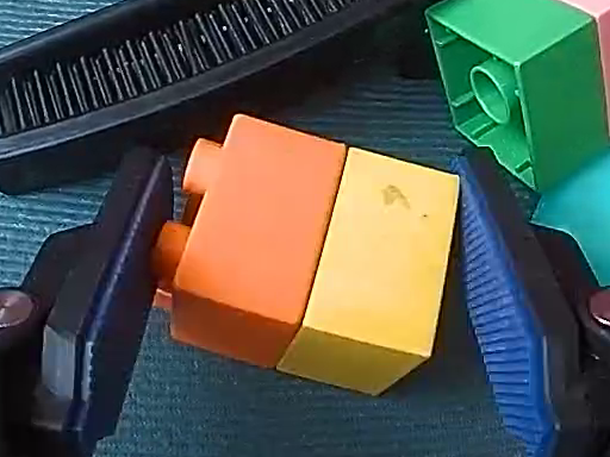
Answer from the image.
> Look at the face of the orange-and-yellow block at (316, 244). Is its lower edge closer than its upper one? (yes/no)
Yes.
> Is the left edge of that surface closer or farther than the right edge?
Closer.
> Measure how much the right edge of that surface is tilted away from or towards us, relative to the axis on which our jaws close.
Away from us by 8 deg.
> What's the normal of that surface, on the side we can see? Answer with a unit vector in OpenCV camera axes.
[0.16, -0.31, -0.94]
